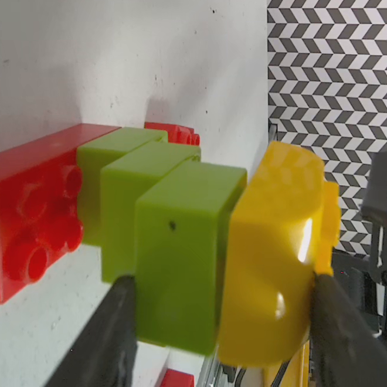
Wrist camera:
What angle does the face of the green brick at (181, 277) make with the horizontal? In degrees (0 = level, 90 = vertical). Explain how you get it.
Normal (right, down, forward): x=-0.28, y=0.29, z=-0.92
Up: x=0.94, y=0.13, z=-0.30
Result: 87 degrees
